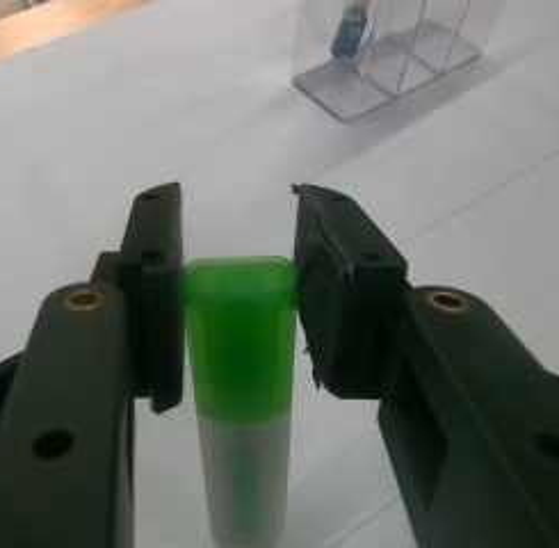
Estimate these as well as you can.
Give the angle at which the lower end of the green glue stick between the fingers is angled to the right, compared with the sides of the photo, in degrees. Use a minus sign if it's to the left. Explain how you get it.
Ends: lower (247,546); upper (236,259)
Result: 2
